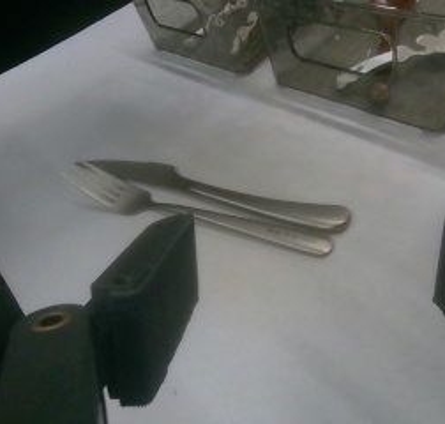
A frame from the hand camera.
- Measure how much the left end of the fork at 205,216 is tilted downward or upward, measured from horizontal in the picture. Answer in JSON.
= {"direction": "up", "degrees": 14}
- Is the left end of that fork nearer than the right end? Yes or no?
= No.
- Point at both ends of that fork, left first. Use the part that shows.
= 60,181 and 333,247
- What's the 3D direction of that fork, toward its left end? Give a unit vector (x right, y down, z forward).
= (-0.82, -0.19, 0.54)
